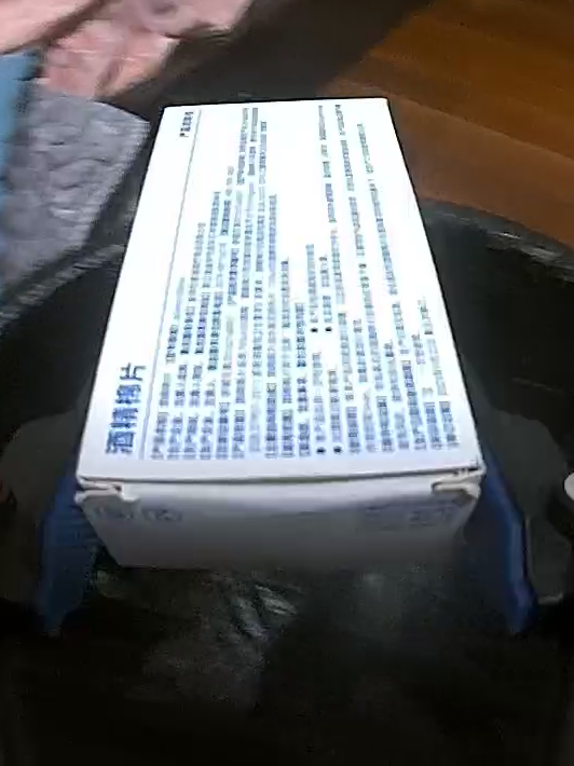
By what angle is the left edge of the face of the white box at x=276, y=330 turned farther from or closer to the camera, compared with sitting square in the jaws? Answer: Farther by 2 deg
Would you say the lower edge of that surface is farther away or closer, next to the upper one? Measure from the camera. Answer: Closer
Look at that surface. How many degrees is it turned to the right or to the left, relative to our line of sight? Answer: Left by 3 deg
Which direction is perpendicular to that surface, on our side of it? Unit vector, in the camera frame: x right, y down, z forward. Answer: [-0.03, -0.56, -0.83]
